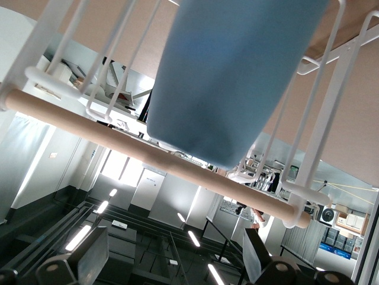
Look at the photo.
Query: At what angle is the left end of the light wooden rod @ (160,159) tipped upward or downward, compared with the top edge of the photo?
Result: up by 22°
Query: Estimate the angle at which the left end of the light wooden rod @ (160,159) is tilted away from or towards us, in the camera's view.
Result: towards by 6°
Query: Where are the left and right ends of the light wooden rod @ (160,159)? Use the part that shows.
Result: (5,95) and (295,214)
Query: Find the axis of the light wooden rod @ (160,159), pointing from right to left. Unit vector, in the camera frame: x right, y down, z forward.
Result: [-0.90, -0.39, -0.17]
